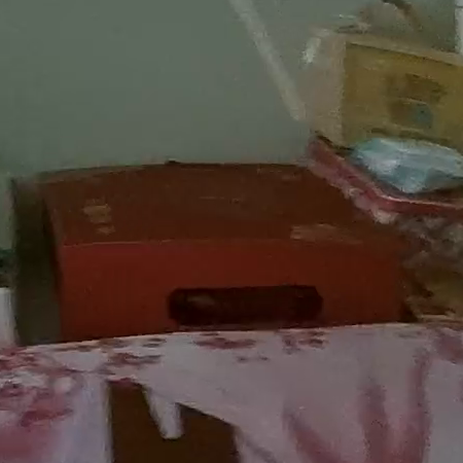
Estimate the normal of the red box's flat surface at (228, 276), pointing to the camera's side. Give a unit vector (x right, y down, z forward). (0.31, 0.02, -0.95)
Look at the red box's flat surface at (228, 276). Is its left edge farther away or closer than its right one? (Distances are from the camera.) closer
